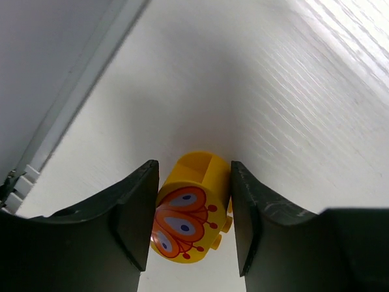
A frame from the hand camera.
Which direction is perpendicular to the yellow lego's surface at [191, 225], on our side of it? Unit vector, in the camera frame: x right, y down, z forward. (-0.21, 0.39, -0.90)
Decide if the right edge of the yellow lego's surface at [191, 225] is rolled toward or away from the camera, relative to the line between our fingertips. toward
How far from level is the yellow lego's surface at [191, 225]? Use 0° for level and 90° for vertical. 5 degrees
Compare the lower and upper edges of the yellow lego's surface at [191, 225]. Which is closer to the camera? upper
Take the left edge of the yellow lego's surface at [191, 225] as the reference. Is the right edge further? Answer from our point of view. no
